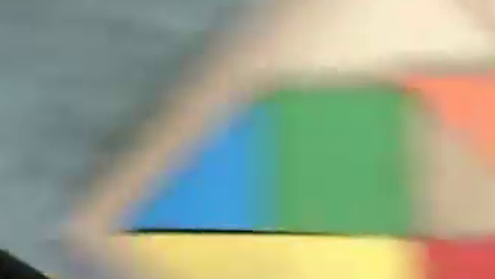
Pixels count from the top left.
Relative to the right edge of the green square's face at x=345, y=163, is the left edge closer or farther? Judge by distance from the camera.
Closer
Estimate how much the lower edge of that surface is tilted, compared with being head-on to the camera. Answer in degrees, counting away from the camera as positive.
7
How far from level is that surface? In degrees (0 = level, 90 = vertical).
1°
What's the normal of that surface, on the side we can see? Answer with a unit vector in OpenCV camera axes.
[0.18, 0.08, -0.98]
